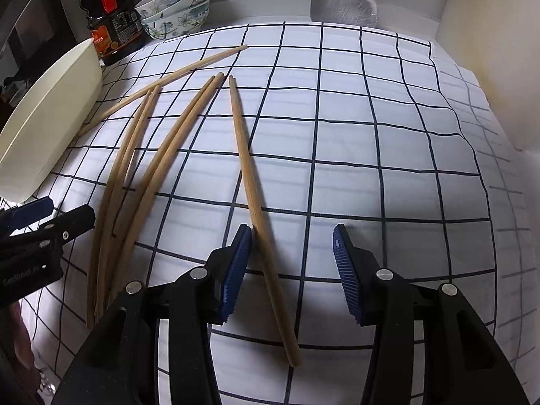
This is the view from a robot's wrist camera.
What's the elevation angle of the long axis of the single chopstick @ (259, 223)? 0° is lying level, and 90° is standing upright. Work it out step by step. Ends: upper (233, 75); lower (298, 366)
Axis, lower to upper (right, down, forward): x=-0.21, y=-0.88, z=0.42
Up: x=-0.10, y=-0.41, z=-0.91
Result: 0 degrees
